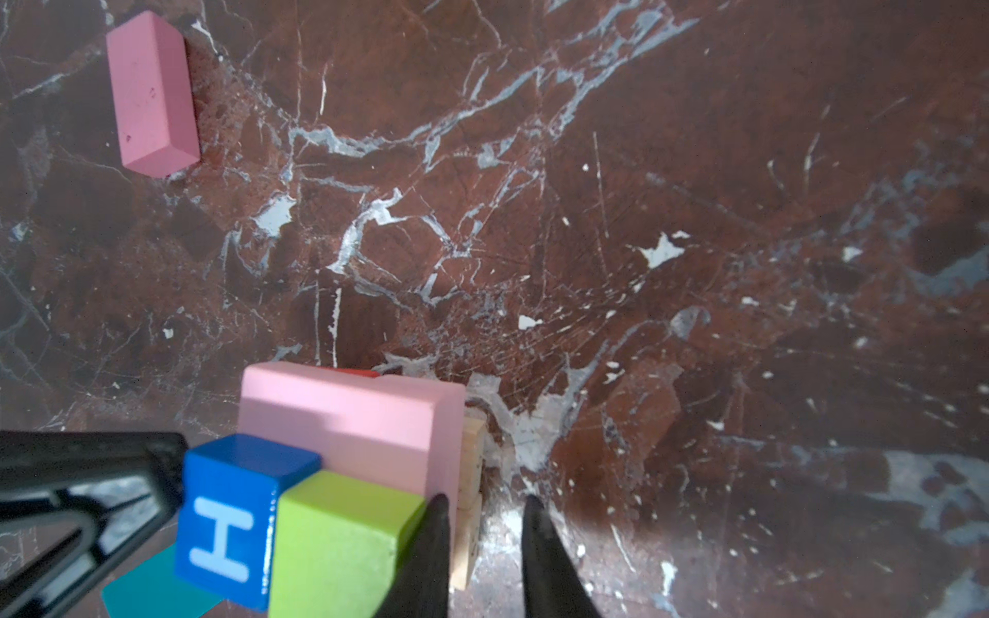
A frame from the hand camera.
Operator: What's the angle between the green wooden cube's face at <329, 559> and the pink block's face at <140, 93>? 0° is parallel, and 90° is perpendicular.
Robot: 0°
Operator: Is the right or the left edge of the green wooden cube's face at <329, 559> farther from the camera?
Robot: The left edge
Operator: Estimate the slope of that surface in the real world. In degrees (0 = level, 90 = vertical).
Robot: 0°
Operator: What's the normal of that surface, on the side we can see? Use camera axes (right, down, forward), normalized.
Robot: [-0.21, -0.02, -0.98]
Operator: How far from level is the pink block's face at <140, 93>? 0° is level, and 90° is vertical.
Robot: 1°
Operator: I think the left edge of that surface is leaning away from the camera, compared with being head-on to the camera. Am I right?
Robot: Yes
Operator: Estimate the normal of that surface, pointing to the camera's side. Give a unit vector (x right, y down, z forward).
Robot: [-0.20, -0.02, -0.98]
